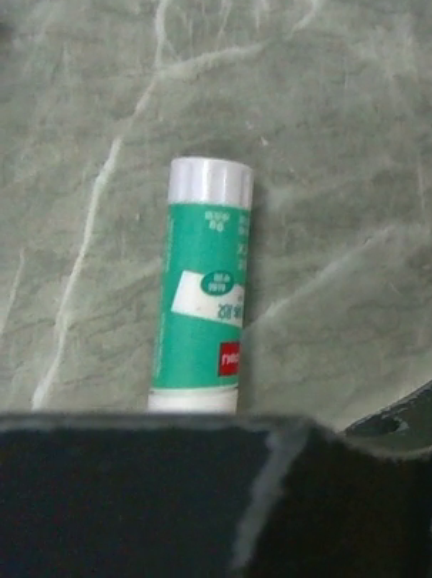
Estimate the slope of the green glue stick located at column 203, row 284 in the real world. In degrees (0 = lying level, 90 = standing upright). 0 degrees.
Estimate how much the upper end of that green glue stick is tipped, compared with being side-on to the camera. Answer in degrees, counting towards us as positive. -2
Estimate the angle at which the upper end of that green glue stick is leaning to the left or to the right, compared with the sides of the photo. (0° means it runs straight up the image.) 5 degrees right.
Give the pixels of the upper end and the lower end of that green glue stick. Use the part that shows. column 215, row 158 and column 191, row 414
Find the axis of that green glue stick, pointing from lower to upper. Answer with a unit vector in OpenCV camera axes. [0.06, -1.00, 0.03]
